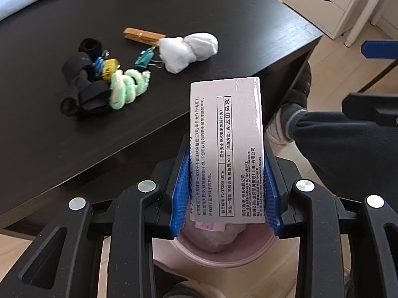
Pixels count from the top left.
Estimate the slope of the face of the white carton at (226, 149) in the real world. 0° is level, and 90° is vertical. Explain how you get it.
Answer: Normal (right, down, forward): [-0.25, -0.01, -0.97]
Up: [0.06, -0.39, -0.92]
Result: 28°
